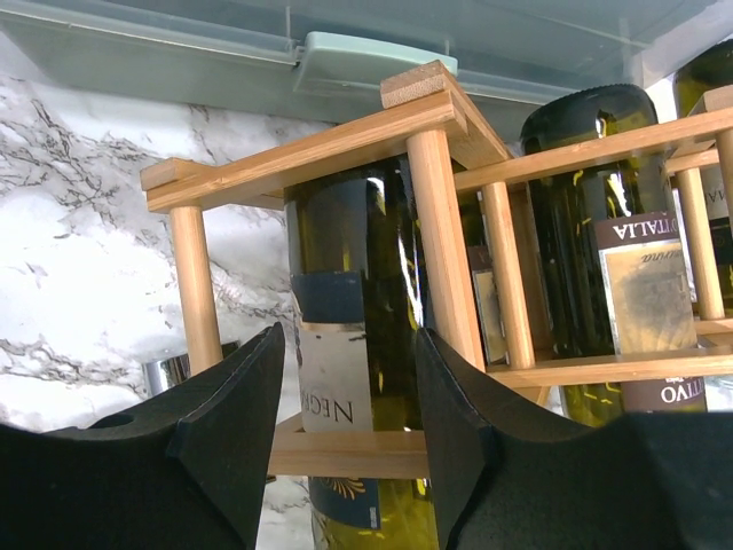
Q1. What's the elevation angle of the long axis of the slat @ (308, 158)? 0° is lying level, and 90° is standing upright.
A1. 46°

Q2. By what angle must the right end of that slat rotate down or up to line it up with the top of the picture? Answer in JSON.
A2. {"turn": "down", "degrees": 19}

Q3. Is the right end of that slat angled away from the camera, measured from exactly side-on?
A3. Nope

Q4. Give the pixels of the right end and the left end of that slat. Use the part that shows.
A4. (462, 107) and (150, 212)

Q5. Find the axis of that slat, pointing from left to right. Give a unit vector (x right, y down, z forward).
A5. x=0.88, y=-0.16, z=-0.44

